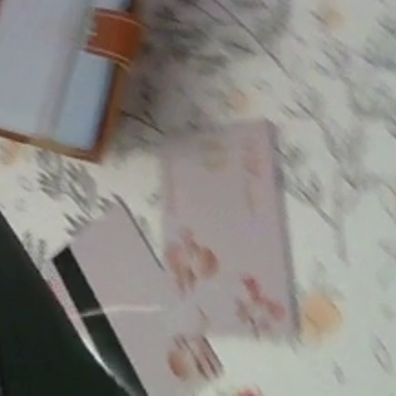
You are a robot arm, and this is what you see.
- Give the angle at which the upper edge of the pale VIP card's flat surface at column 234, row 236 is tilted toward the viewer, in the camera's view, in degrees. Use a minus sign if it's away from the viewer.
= -7
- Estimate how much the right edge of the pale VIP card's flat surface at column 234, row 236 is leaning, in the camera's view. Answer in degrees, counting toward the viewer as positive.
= 24
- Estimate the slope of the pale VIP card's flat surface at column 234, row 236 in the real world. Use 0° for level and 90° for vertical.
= 1°.
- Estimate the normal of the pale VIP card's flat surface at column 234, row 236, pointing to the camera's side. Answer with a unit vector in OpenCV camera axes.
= (-0.44, -0.14, -0.88)
